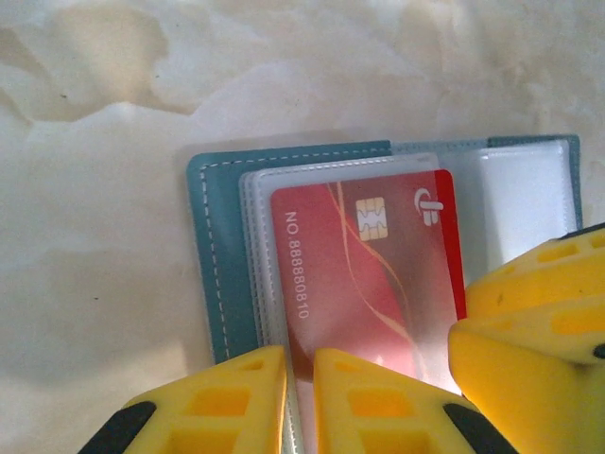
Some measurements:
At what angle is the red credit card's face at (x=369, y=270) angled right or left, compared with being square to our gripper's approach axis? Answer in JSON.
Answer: {"direction": "right", "degrees": 17}
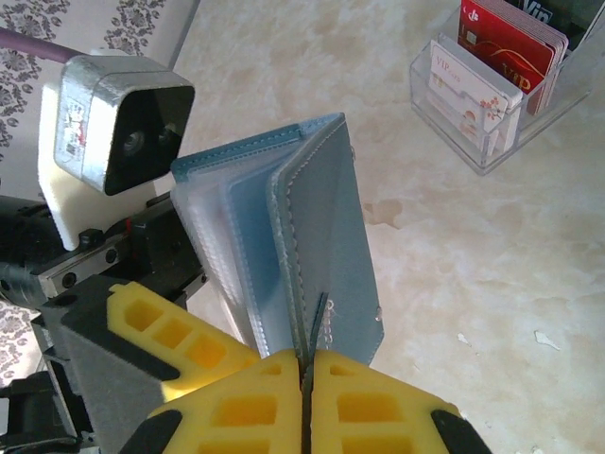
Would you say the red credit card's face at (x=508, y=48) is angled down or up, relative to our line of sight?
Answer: Down
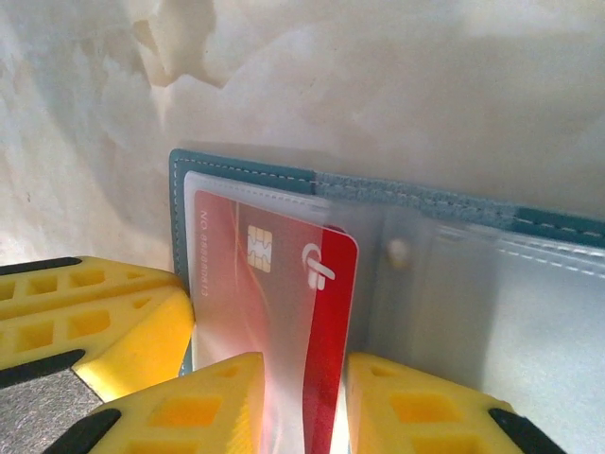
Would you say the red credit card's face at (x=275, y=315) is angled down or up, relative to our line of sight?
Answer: Down
